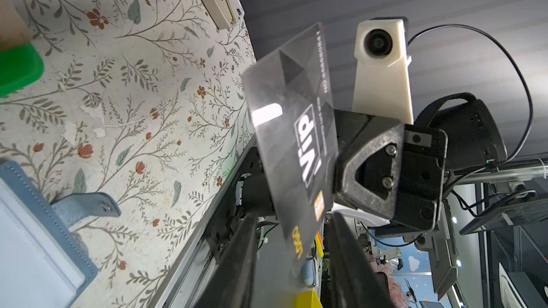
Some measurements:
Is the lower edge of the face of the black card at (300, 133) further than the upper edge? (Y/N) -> Y
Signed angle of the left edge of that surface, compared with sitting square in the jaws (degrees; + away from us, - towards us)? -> -57
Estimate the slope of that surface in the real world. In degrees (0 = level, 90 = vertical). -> 23 degrees
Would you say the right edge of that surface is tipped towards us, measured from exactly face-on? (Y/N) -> N
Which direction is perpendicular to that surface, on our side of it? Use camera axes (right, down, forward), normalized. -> [0.81, 0.20, -0.55]
